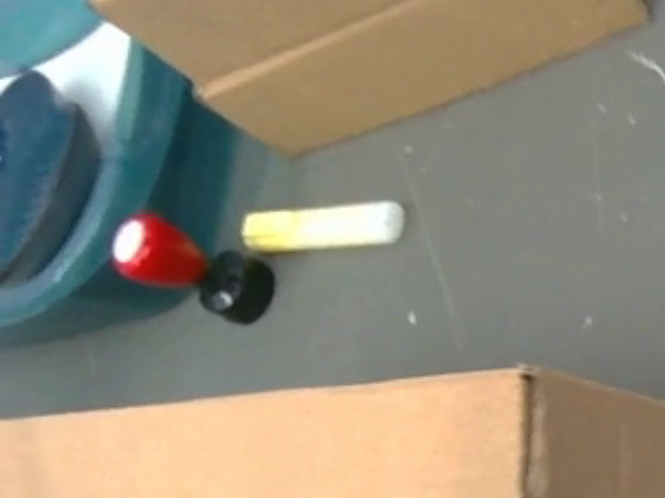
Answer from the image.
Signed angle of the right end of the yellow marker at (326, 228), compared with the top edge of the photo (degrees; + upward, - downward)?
4
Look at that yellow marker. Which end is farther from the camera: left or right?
Left.
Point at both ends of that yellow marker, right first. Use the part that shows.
(406, 222) and (242, 233)
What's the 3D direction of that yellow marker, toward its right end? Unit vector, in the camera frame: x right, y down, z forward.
[0.70, -0.07, -0.71]
